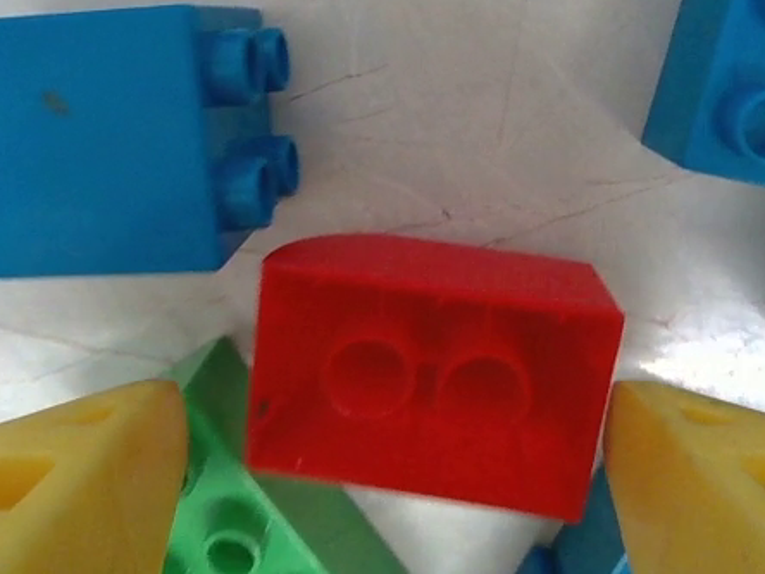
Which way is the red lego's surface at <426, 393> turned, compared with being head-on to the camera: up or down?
Down
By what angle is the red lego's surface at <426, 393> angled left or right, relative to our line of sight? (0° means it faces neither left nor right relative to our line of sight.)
2 degrees left
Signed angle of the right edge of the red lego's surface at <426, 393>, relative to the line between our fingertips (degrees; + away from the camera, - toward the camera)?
-5
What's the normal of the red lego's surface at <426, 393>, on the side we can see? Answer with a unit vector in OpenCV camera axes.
[-0.09, 0.26, -0.96]
